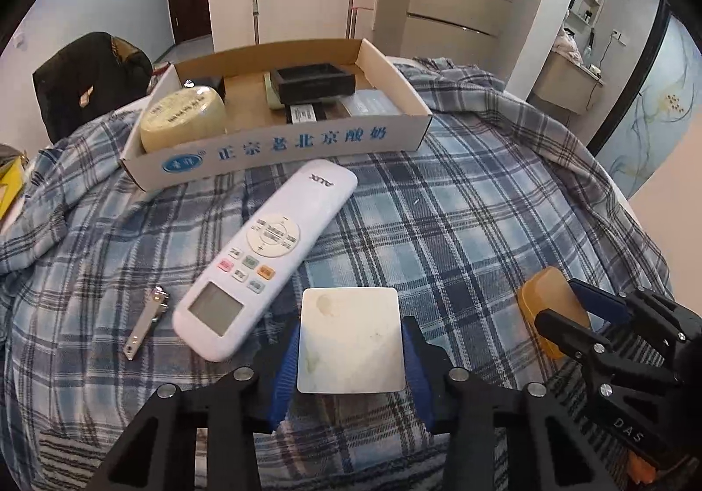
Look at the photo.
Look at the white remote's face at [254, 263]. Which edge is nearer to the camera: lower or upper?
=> lower
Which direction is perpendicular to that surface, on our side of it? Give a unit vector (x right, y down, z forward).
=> [0.14, -0.52, -0.84]
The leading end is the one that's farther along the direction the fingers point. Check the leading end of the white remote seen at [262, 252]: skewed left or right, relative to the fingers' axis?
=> right
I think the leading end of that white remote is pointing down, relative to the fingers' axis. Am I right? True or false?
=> false
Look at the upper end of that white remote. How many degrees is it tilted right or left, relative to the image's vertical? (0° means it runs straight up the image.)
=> 39 degrees right
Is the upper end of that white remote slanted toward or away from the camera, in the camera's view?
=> away
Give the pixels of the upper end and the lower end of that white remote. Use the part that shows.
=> [342, 163] and [191, 348]
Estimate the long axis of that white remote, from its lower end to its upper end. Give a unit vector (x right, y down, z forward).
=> [0.47, -0.71, 0.52]
